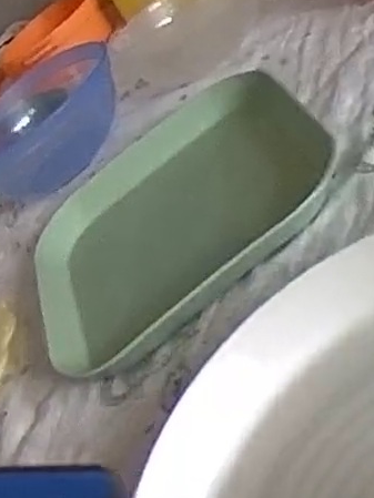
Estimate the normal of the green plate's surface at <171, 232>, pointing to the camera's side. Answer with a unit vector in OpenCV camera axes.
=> (-0.57, -0.66, -0.50)
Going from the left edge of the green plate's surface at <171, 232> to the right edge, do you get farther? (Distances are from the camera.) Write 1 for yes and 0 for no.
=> 0
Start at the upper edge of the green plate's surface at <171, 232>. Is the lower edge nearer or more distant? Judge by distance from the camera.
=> nearer
